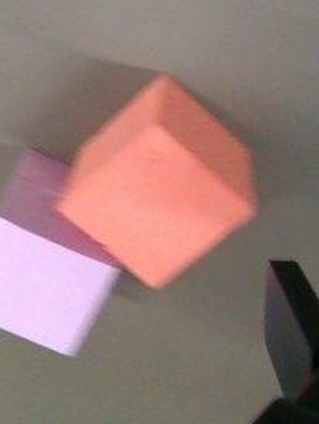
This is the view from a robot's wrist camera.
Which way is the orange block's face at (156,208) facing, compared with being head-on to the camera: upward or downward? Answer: Down
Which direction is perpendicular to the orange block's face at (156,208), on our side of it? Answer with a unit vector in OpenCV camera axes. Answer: x=-0.06, y=0.53, z=-0.84
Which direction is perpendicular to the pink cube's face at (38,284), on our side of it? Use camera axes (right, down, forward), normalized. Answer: x=-0.05, y=0.54, z=-0.84
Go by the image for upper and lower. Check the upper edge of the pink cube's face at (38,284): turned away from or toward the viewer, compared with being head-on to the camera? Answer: Toward
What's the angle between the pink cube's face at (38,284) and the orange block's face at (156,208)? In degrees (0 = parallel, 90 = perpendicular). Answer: 1 degree
